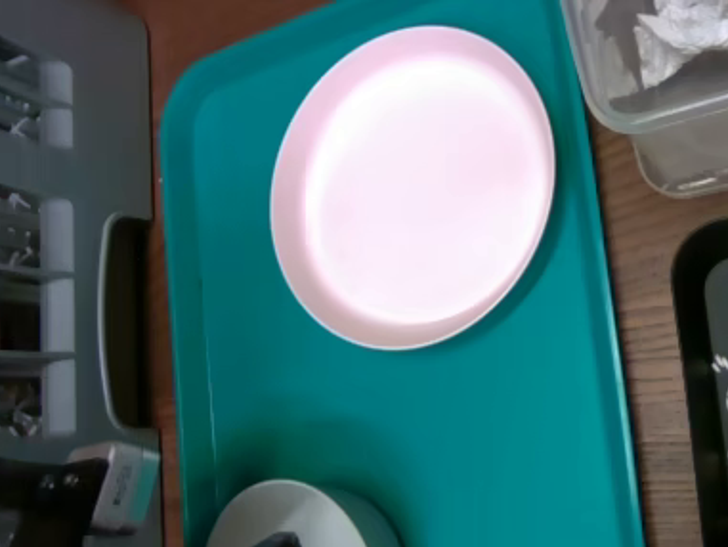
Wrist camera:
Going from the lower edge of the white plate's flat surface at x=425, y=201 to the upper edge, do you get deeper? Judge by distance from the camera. Yep.
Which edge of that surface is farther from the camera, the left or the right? Left.
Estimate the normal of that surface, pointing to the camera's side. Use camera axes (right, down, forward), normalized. [-0.58, -0.14, -0.80]
